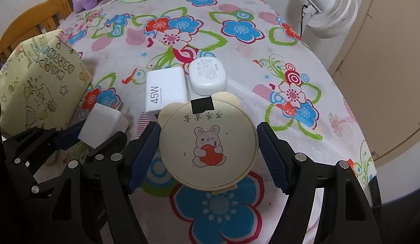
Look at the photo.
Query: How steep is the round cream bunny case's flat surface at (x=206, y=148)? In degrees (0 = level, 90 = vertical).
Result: 5 degrees.
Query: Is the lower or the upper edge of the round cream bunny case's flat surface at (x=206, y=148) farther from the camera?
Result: The upper edge.
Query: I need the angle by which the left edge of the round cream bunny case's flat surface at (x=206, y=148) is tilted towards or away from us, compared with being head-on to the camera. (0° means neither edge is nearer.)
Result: 4 degrees away from us.
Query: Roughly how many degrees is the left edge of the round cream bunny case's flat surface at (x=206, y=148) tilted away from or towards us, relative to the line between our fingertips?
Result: 4 degrees away from us.
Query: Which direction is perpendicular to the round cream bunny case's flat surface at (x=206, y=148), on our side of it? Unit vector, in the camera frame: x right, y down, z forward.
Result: [-0.06, -0.39, -0.92]
